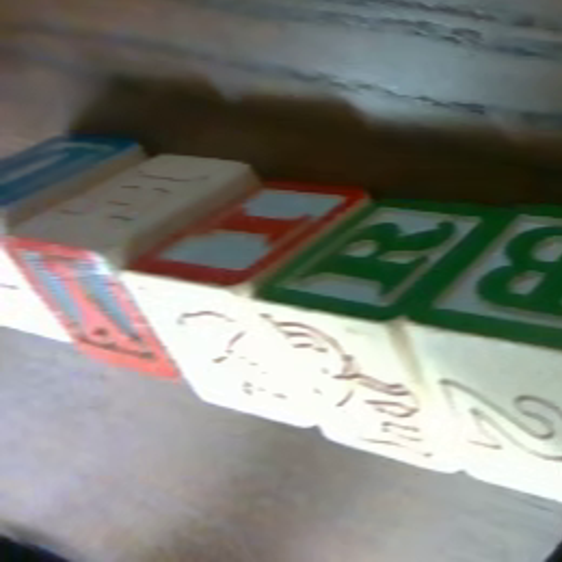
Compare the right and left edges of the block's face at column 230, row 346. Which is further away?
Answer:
the left edge
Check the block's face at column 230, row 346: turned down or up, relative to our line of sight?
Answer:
down
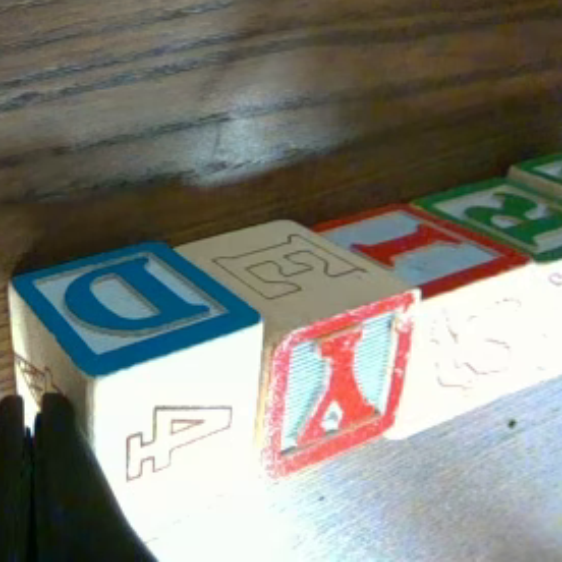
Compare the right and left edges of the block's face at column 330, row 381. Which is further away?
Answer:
the right edge
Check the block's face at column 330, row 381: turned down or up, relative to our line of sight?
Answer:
down
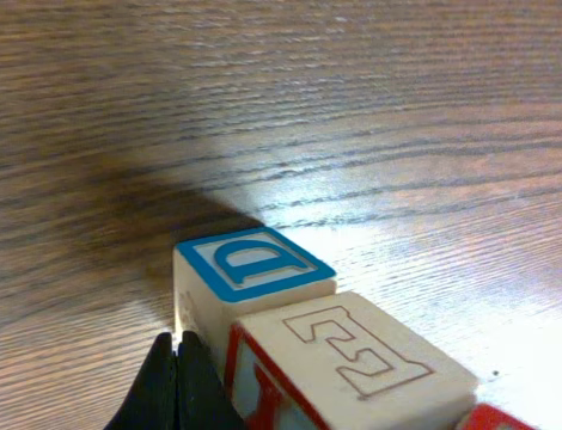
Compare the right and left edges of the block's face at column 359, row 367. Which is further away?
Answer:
the right edge
